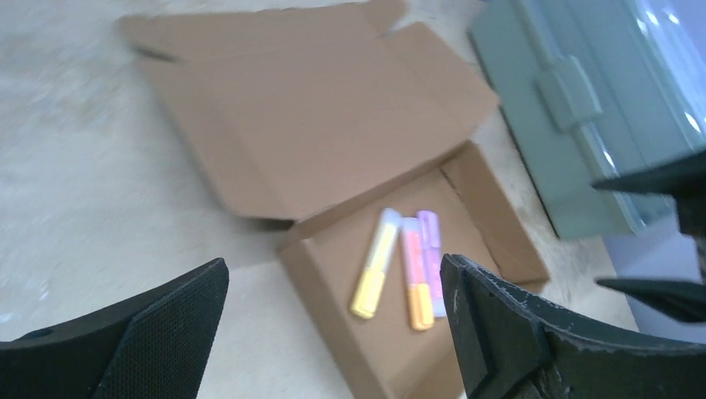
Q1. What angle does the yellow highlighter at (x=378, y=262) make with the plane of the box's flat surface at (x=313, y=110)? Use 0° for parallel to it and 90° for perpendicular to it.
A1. 5°

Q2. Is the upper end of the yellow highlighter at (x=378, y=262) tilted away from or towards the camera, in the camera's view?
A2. away

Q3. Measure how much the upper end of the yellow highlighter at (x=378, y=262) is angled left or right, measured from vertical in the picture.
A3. right by 17°

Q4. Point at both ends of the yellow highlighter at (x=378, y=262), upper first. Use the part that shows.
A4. (x=394, y=209) and (x=361, y=317)

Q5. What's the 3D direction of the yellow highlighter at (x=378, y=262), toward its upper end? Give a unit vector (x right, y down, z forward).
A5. x=0.30, y=-0.77, z=0.56

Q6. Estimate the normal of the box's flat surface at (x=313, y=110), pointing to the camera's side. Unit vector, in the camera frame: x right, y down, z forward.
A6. x=0.33, y=-0.54, z=-0.78

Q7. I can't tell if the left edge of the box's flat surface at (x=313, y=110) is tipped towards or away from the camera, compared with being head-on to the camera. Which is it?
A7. towards

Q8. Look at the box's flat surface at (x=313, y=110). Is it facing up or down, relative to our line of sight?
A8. up

